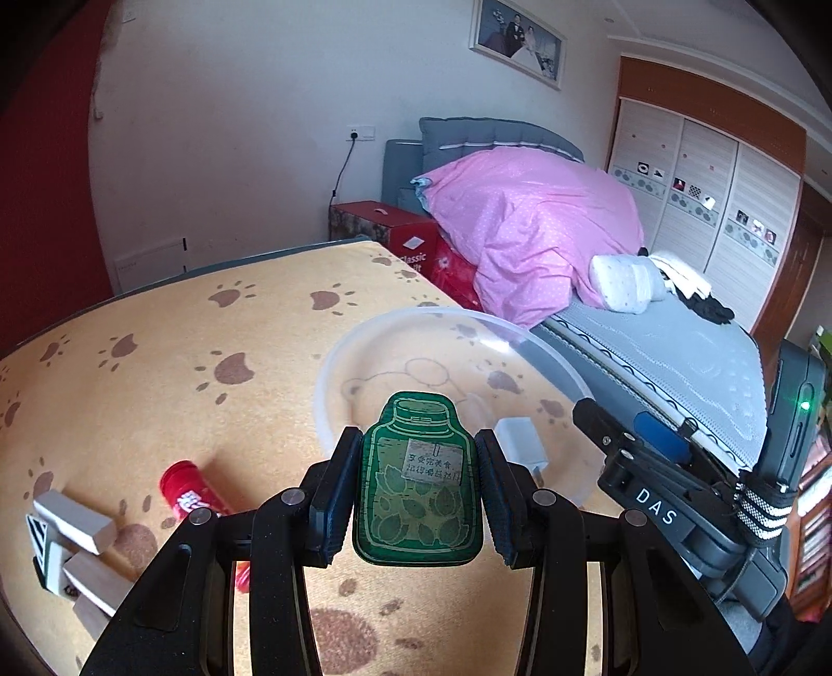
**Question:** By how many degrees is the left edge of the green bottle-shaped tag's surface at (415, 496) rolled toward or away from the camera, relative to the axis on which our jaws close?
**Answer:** toward by 6°

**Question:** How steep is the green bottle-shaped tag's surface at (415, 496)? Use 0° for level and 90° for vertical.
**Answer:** 8°

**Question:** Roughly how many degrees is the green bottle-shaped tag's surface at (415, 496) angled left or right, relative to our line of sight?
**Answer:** right by 6°

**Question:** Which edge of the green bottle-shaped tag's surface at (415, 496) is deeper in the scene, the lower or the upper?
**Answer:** upper

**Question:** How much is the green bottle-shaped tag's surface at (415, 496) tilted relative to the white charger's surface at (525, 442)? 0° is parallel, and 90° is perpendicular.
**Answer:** 10°

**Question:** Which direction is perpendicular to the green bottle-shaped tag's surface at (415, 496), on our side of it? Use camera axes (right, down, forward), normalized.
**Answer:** (0.11, -0.69, -0.71)

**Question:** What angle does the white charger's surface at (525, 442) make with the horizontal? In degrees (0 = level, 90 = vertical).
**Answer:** 3°

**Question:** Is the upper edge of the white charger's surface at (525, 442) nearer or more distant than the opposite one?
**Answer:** more distant

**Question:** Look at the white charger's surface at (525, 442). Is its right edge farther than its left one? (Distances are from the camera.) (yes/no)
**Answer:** yes

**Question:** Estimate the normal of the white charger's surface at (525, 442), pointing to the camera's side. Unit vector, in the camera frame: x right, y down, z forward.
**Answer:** (0.13, -0.81, -0.57)

